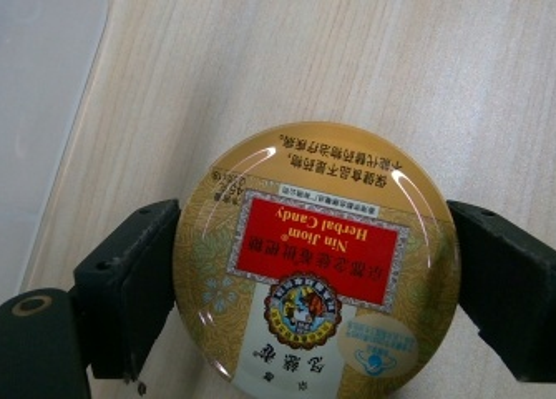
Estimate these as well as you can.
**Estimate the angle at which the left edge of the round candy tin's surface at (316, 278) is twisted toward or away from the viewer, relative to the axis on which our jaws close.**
3 deg away from the viewer.

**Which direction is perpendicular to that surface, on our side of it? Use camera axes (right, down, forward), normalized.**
x=-0.05, y=-0.06, z=-1.00

